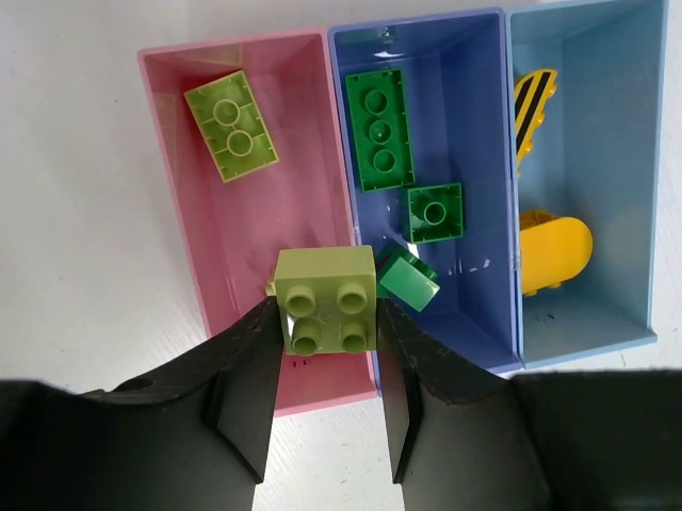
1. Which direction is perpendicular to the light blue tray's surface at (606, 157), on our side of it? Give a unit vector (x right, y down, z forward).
x=-0.98, y=0.18, z=-0.09
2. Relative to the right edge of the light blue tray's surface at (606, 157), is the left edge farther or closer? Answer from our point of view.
Farther.
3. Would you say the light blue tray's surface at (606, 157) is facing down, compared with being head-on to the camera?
Yes.
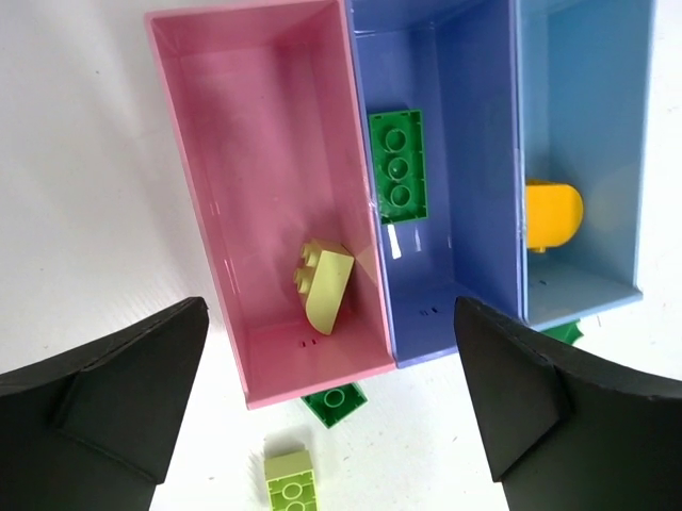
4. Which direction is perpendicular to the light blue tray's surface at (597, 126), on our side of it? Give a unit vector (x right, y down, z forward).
x=-0.95, y=0.23, z=-0.21
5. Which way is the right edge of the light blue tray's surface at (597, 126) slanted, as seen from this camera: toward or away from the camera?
Toward.
